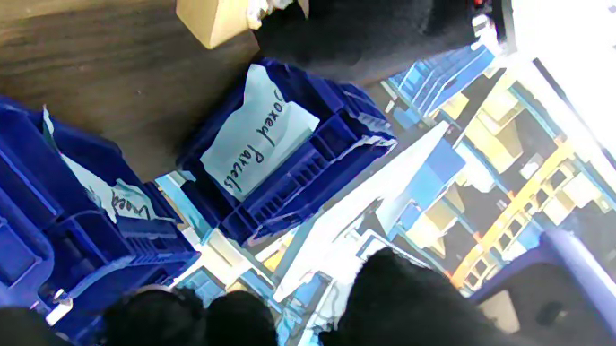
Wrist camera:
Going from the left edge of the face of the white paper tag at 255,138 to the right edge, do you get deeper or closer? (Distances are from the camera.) Closer.
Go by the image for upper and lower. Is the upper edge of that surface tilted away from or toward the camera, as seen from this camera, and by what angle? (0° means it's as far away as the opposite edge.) Toward by 8 deg.
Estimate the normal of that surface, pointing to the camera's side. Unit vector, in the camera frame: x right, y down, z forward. (-0.24, 0.18, -0.95)
